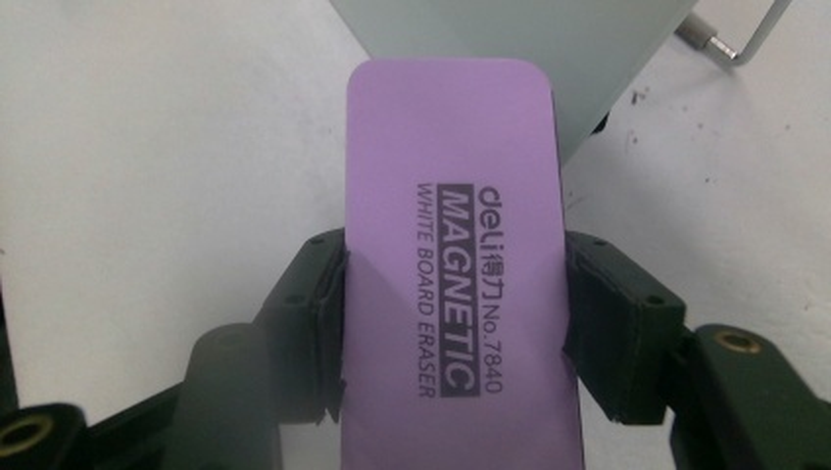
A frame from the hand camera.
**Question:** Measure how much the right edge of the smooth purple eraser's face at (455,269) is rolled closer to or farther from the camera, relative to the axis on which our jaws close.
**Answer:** 2 degrees closer to the camera.

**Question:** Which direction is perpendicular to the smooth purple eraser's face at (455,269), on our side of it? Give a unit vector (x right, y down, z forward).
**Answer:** x=-0.02, y=-0.16, z=-0.99

